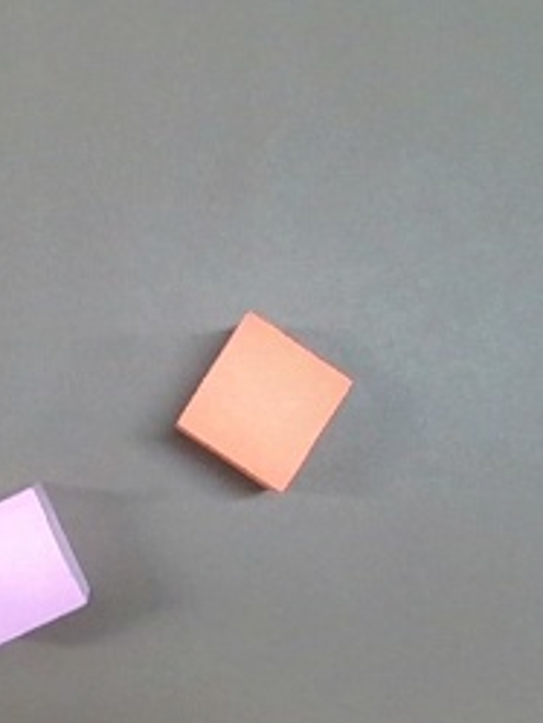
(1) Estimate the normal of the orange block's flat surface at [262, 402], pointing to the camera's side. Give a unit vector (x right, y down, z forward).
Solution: (0.09, -0.07, -0.99)
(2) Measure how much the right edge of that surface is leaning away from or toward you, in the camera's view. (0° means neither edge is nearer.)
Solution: away by 5 degrees
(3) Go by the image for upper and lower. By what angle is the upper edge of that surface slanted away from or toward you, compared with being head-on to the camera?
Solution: away by 2 degrees
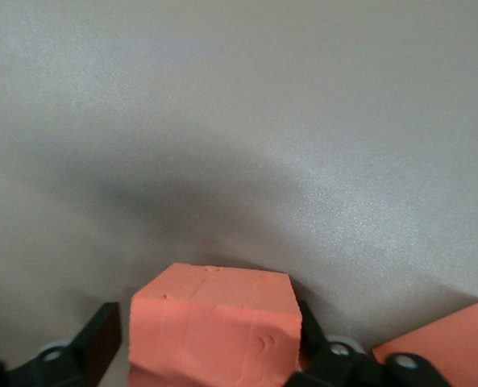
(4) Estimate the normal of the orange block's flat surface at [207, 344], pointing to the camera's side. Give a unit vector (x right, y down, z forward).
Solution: (-0.08, -0.05, -1.00)
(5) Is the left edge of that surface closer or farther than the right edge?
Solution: farther
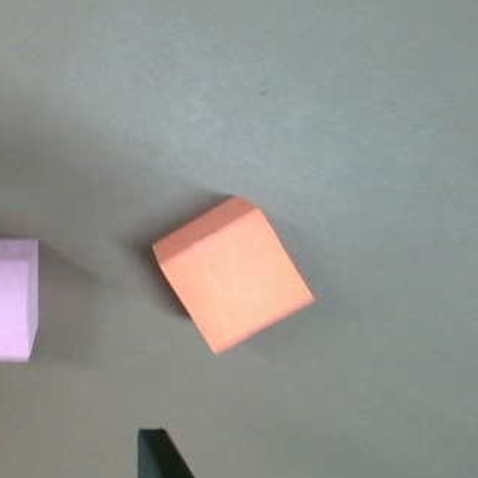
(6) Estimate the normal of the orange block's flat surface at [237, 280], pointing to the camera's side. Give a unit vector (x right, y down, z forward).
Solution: (0.19, 0.20, -0.96)
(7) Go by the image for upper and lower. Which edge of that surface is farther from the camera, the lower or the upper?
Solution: lower
